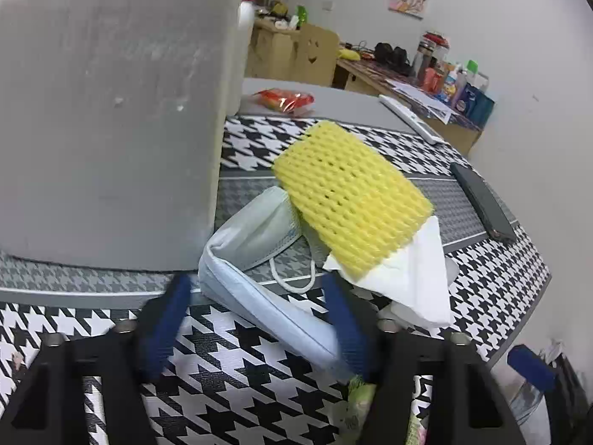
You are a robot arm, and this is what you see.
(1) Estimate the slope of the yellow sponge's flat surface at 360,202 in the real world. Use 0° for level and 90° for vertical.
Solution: 41°
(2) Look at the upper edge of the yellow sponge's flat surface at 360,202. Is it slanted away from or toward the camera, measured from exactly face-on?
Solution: Away
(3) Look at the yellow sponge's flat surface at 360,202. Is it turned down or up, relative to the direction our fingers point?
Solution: Up
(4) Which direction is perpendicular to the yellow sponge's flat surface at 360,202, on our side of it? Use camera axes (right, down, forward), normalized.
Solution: [-0.24, -0.25, -0.94]
